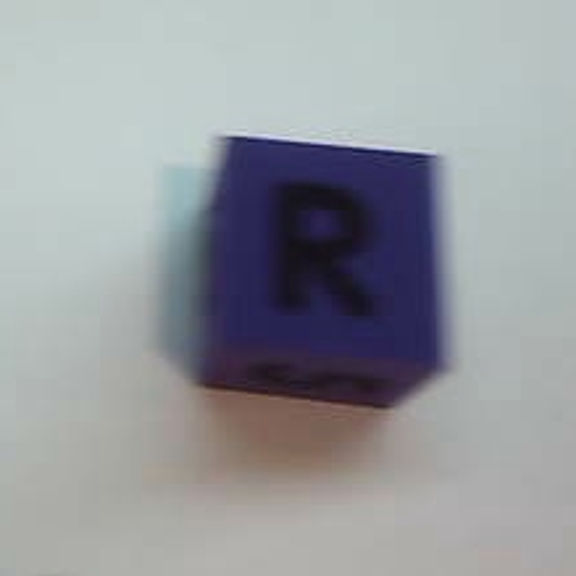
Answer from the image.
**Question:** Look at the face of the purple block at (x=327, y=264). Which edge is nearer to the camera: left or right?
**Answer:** Left

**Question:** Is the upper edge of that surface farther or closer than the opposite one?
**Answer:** Farther

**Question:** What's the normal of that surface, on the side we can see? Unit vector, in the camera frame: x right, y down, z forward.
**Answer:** x=0.16, y=-0.25, z=-0.95

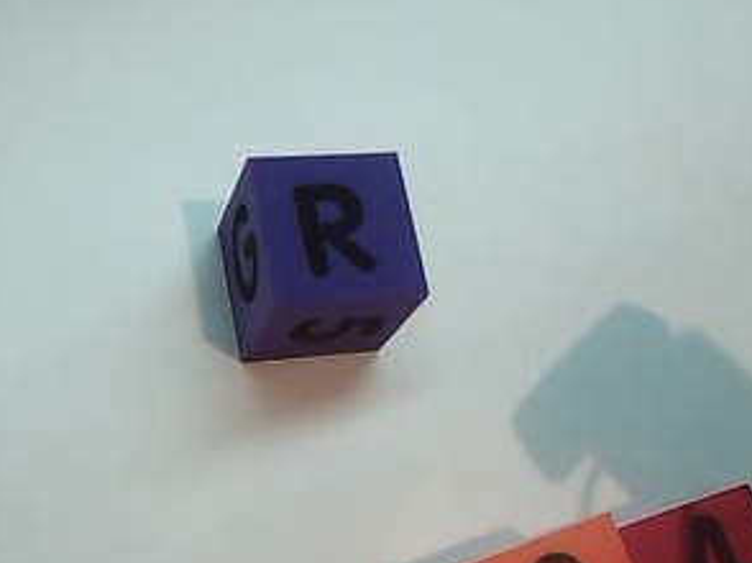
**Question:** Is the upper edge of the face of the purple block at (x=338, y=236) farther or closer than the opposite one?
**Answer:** Farther

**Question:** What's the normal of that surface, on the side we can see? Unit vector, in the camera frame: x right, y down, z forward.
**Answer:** x=0.31, y=-0.38, z=-0.87

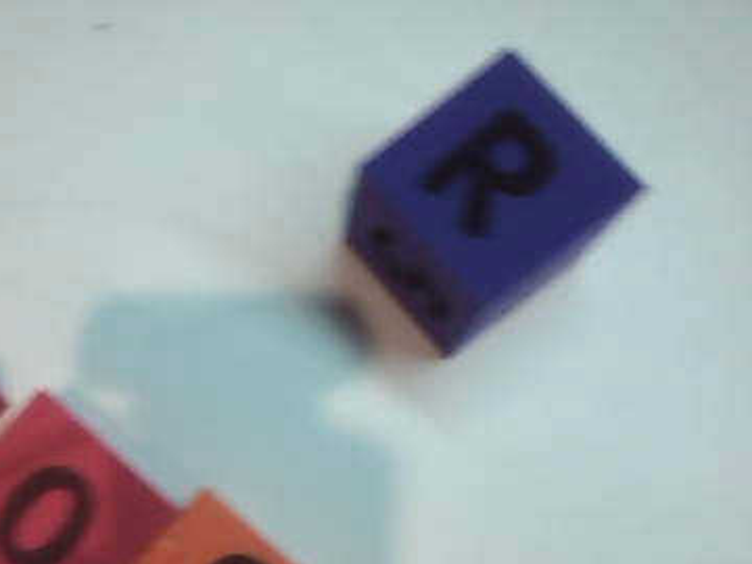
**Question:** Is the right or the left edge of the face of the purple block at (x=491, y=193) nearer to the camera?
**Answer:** Left

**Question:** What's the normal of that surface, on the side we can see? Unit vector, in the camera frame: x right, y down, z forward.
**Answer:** x=0.10, y=-0.30, z=-0.95

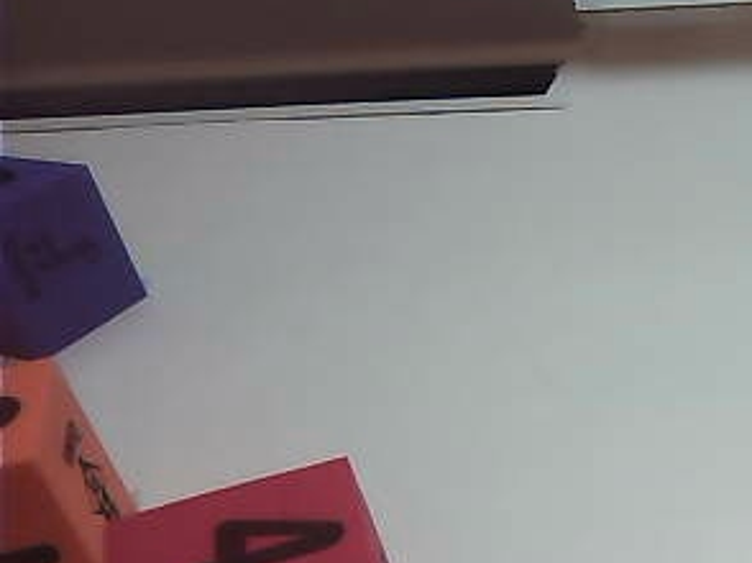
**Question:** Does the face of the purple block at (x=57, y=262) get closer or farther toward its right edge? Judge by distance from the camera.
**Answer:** Farther

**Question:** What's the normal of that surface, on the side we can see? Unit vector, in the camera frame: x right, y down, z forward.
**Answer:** x=0.76, y=0.07, z=-0.65

